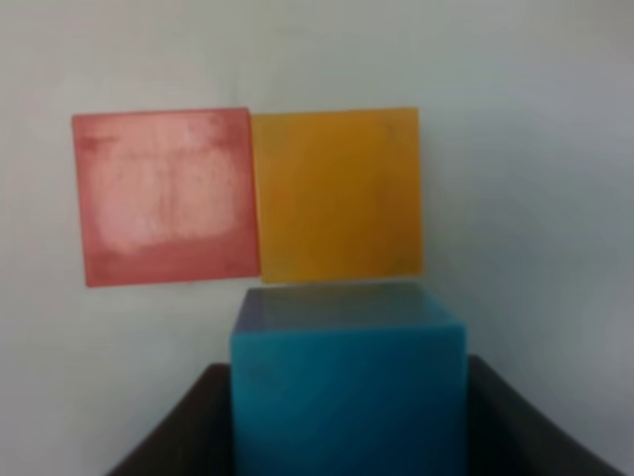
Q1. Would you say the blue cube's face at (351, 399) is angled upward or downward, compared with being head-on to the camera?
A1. Downward.

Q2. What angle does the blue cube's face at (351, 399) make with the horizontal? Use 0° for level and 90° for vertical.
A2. 3 degrees.

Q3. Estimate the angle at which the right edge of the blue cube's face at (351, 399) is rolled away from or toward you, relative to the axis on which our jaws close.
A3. Away from me by 3 degrees.

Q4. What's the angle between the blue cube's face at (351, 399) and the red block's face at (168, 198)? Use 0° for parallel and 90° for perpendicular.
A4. 3 degrees.

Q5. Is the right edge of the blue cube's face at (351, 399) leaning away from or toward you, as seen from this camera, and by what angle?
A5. Away from me by 7 degrees.

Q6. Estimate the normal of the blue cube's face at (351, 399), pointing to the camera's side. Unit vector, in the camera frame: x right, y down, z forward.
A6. (0.06, 0.08, -0.99)

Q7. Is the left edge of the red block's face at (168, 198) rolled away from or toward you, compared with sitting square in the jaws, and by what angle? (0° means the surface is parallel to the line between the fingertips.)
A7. Toward me by 3 degrees.

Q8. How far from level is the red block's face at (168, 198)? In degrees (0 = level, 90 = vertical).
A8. 2 degrees.

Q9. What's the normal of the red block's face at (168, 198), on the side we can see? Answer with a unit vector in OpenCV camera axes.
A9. (0.05, 0.03, -1.00)

